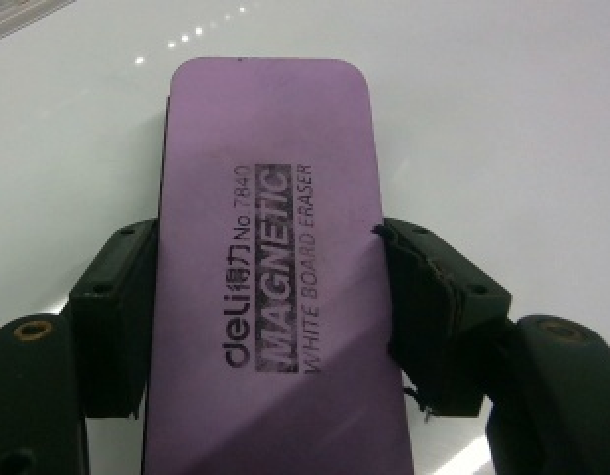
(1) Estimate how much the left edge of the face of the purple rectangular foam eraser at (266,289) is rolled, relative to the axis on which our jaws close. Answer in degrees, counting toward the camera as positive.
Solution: 1
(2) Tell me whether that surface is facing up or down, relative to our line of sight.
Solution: Up
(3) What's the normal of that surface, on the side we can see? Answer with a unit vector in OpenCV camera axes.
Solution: x=0.19, y=-0.33, z=-0.93
